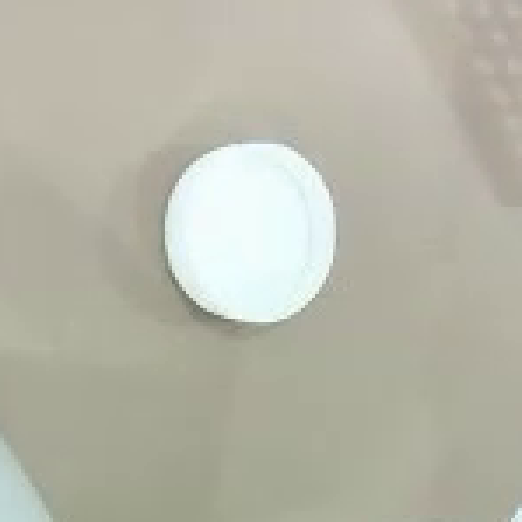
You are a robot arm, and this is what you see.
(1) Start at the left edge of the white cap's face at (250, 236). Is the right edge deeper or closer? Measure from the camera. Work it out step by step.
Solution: Normal (right, down, forward): [0.55, -0.01, -0.83]
Result: Deeper.
